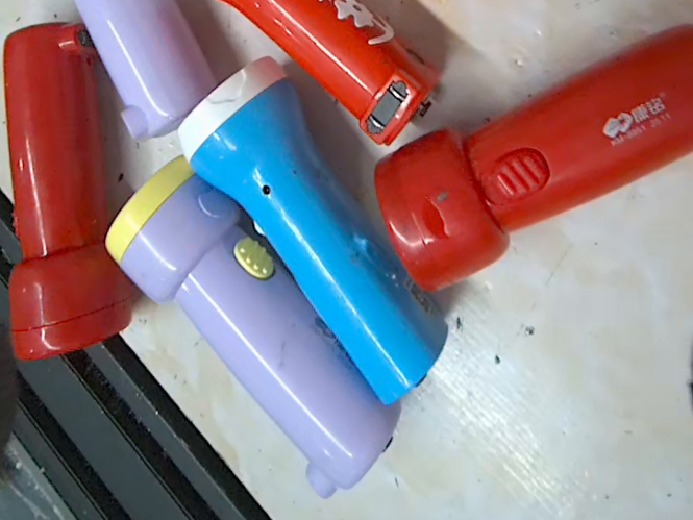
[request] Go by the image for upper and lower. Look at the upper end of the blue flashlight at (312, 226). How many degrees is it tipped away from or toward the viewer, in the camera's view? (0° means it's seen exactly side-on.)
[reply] Toward the viewer by 4°.
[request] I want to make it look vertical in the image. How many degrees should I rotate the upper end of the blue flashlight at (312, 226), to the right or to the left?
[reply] Turn it to the right by 36°.
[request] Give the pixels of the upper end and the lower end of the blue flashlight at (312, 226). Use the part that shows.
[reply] (213, 90) and (422, 378)
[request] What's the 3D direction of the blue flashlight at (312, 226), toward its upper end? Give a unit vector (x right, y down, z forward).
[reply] x=-0.64, y=-0.76, z=-0.12
